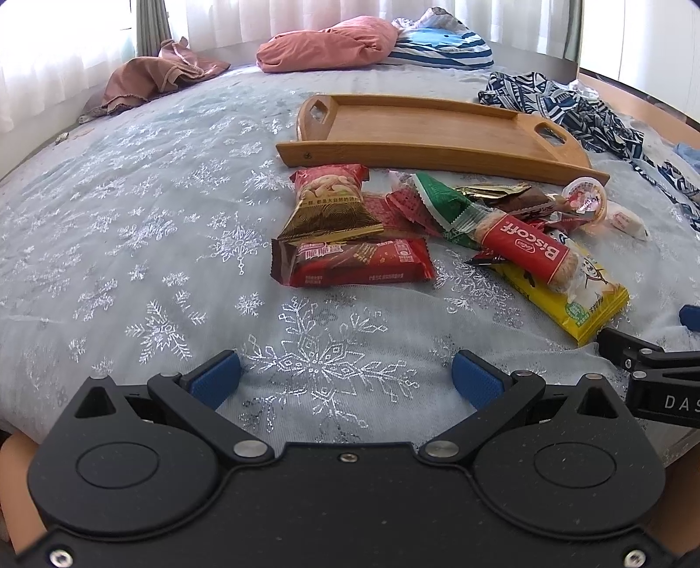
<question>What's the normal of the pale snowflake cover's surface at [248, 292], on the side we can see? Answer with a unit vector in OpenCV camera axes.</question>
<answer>(-0.02, -0.71, -0.70)</answer>
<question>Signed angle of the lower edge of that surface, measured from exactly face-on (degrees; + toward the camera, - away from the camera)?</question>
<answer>45</answer>
